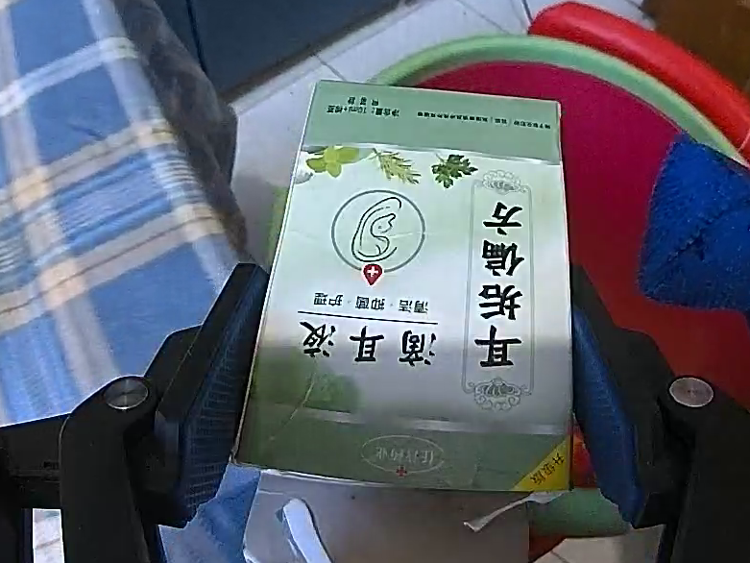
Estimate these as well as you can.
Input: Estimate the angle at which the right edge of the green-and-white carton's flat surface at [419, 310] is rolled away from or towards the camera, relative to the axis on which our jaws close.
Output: 0 degrees
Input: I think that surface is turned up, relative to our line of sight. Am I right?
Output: yes
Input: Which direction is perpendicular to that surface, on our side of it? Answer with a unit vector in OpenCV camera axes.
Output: (-0.05, -0.36, -0.93)
